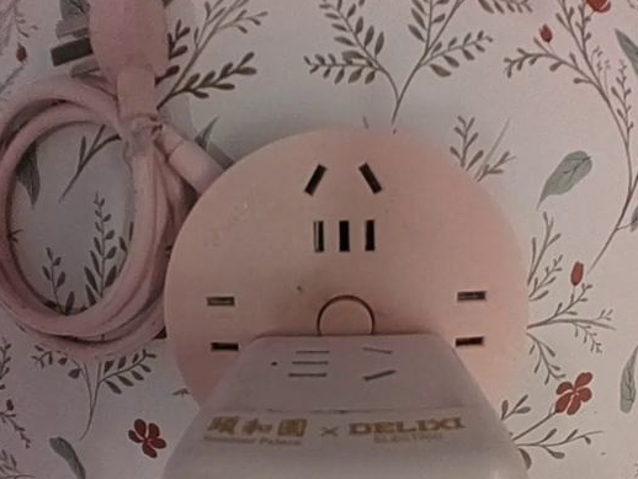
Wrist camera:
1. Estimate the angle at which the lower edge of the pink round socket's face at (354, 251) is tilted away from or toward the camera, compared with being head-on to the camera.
away by 7 deg
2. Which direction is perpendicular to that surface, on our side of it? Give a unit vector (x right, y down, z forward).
x=-0.07, y=0.10, z=-0.99
